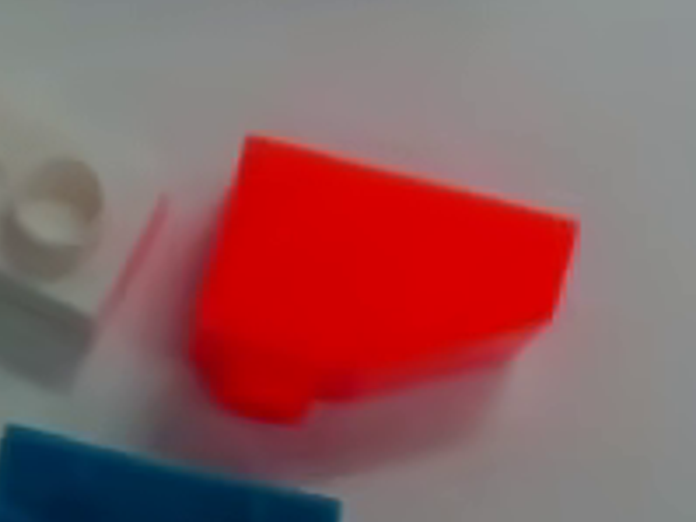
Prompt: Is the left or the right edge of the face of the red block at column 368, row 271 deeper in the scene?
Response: the right edge

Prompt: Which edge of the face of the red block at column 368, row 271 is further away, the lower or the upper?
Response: the upper edge

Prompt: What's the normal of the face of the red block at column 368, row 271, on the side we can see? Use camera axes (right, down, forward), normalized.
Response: [0.16, -0.31, -0.94]

